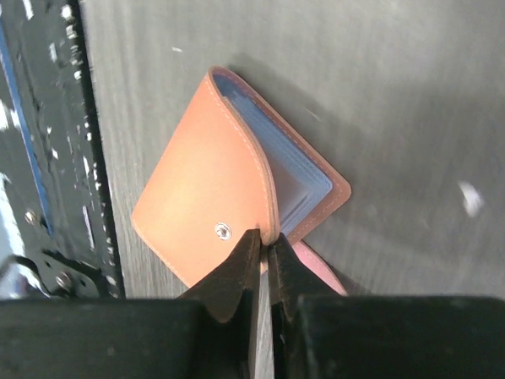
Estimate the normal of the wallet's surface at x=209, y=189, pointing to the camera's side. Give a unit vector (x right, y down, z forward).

(-0.56, 0.34, -0.76)

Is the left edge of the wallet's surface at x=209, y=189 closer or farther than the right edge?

Farther.

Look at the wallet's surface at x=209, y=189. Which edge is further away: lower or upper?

Lower.

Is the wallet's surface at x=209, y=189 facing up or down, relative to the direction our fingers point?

Up.

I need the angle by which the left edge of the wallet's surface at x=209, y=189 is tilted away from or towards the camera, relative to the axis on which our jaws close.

Away by 32°.

